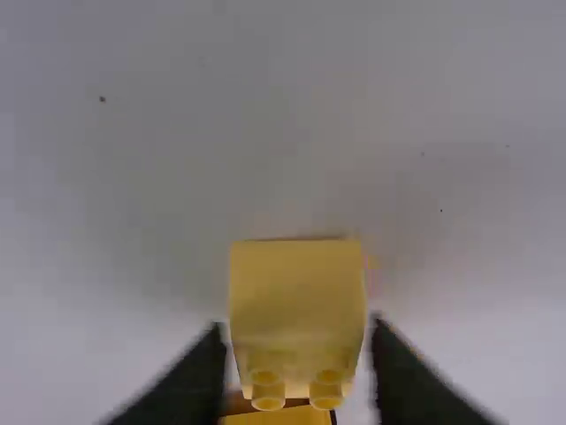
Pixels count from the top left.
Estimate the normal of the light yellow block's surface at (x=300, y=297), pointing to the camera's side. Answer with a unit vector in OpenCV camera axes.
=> [0.03, -0.31, -0.95]
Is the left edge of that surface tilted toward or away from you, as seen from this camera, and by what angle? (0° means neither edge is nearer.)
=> toward by 4 deg
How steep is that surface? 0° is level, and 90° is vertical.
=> 58 deg
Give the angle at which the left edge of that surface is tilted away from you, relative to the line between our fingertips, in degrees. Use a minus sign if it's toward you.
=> -3
